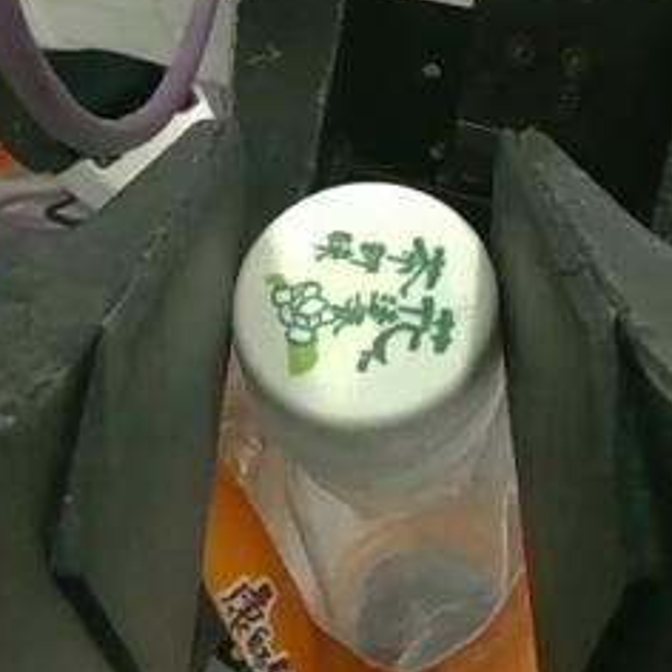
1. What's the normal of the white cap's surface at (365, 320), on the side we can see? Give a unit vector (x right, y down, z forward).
(-0.16, -0.29, -0.94)
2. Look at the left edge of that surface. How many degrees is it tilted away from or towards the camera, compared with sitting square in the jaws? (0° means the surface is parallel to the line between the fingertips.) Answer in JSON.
{"direction": "away", "degrees": 7}
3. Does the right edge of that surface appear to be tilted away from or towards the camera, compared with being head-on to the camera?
towards
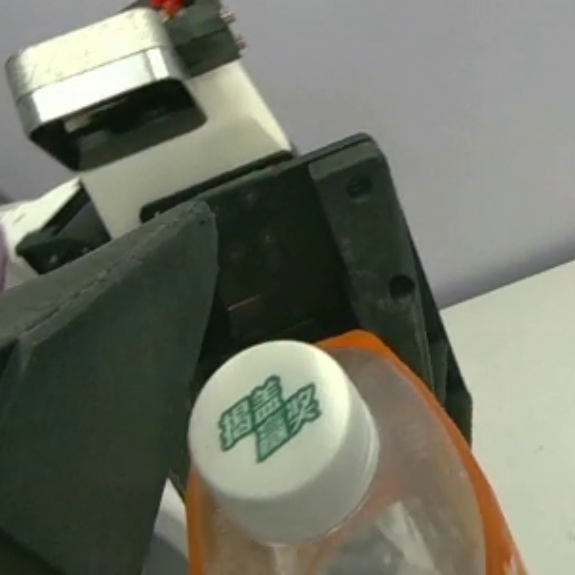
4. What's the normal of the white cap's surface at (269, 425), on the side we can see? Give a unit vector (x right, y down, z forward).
(-0.26, -0.45, -0.85)
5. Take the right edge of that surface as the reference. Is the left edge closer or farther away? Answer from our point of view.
farther away
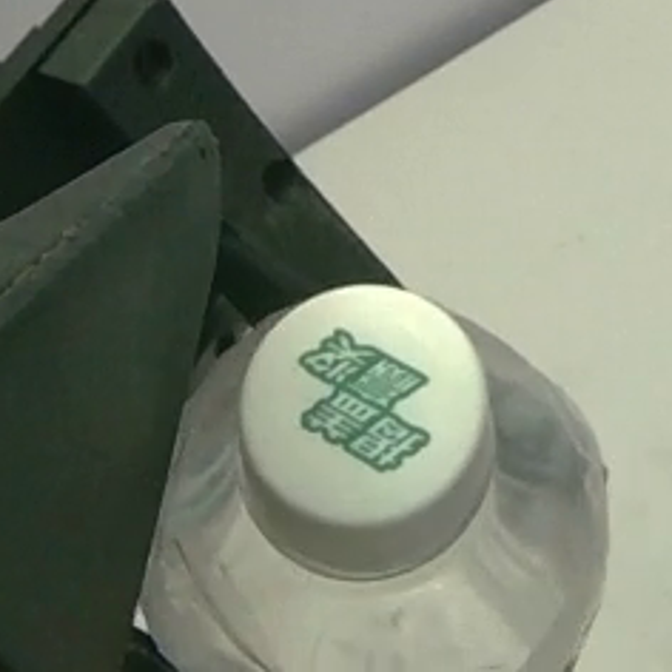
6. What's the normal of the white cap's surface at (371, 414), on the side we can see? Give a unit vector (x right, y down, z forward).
(-0.06, -0.36, -0.93)
